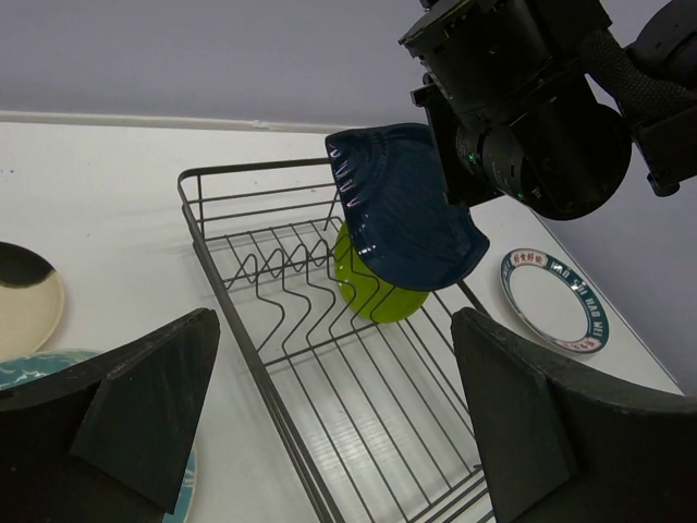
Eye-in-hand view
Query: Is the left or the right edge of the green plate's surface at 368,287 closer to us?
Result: The right edge.
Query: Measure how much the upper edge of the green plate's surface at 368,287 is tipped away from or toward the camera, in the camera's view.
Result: Toward the camera by 4 degrees.
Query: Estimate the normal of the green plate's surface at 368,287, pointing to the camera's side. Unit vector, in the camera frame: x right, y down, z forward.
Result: (-0.65, 0.00, -0.76)
